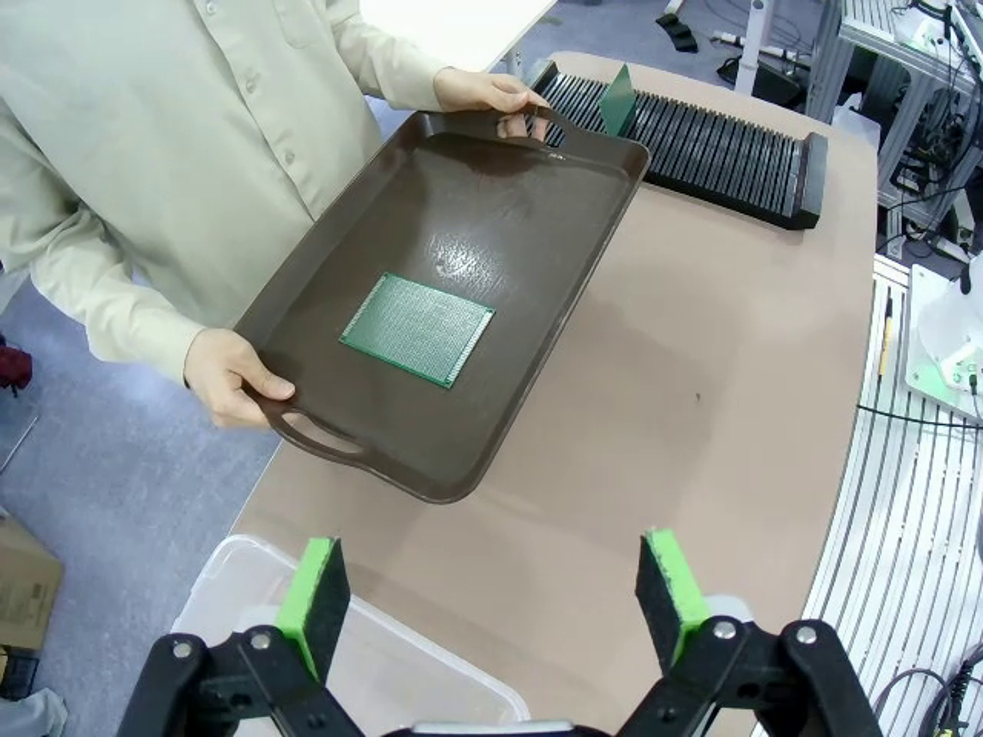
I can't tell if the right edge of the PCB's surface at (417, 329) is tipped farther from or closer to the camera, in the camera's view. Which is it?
closer
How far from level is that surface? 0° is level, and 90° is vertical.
5 deg
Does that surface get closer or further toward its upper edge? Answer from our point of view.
further
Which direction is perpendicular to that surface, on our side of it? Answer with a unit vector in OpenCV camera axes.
[-0.20, -0.43, -0.88]
